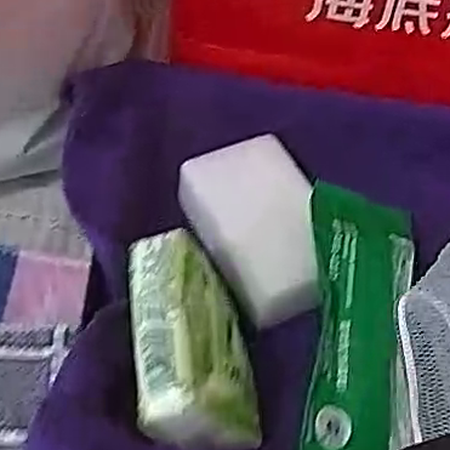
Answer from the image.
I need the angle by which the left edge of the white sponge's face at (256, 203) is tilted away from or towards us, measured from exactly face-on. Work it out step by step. Normal (right, down, forward): (0.01, -0.58, -0.81)
Result: 4 deg towards us.
